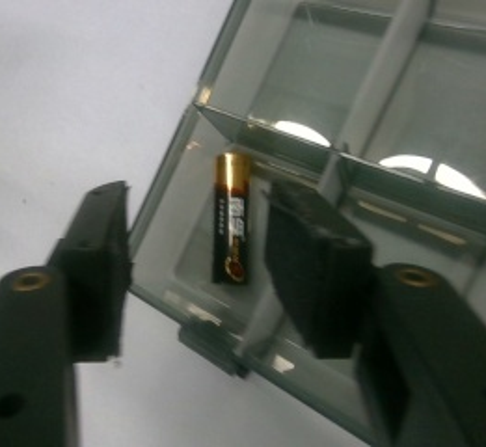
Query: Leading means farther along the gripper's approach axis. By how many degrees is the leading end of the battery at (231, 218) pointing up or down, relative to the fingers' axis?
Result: up by 71 deg
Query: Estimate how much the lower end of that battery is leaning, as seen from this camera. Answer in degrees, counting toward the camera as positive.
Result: 3
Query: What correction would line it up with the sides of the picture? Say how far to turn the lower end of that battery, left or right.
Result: turn it right by 2 deg
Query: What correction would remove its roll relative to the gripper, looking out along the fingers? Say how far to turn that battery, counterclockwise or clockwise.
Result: turn it counterclockwise by 2 deg
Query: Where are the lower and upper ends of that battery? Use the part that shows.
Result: (228, 283) and (233, 153)
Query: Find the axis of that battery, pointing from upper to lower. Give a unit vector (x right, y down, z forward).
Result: x=-0.03, y=1.00, z=-0.03
